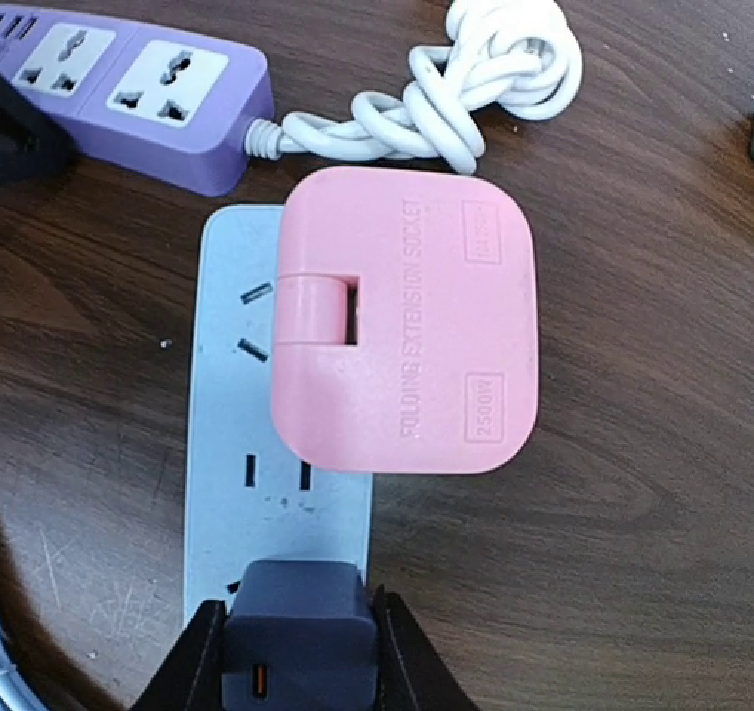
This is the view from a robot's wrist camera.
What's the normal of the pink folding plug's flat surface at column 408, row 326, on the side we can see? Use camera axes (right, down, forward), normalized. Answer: [0.12, -0.11, -0.99]
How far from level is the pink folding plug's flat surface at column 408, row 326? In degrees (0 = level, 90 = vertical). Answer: 3 degrees.
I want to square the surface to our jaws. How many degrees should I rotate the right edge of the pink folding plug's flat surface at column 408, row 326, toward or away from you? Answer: Turn it away from me by 3 degrees.
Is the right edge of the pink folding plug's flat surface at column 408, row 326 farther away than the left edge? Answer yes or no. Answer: Yes.
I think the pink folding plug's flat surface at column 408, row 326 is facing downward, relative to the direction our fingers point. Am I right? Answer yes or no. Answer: No.
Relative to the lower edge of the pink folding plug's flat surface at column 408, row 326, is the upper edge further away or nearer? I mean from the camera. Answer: Further away.
